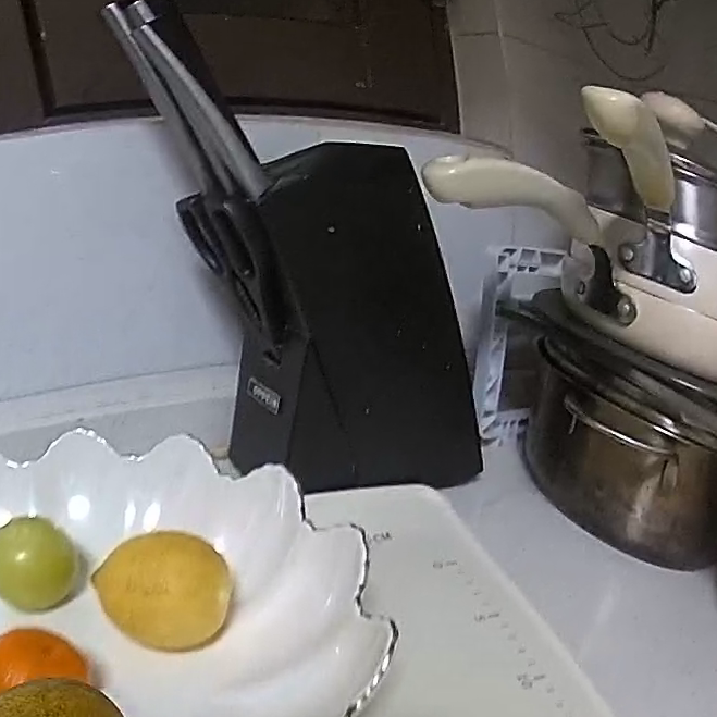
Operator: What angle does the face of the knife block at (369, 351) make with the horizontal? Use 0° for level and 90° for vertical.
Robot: 90°
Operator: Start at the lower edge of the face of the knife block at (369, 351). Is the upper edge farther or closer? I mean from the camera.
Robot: closer
